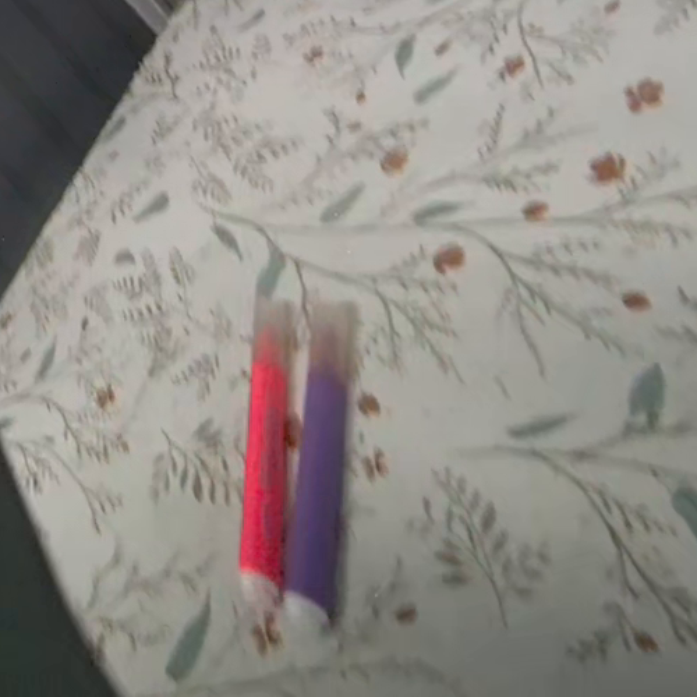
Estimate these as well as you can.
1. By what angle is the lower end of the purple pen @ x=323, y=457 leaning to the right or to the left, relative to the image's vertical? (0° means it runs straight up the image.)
5 deg to the left
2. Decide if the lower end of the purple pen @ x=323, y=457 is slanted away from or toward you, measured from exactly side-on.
toward me
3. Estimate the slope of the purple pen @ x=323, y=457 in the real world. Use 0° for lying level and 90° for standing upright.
1 deg
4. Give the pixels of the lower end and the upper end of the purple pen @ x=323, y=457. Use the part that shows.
x=308, y=634 and x=336, y=299
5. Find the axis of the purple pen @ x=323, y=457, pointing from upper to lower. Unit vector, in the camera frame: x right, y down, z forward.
(-0.14, 0.77, -0.62)
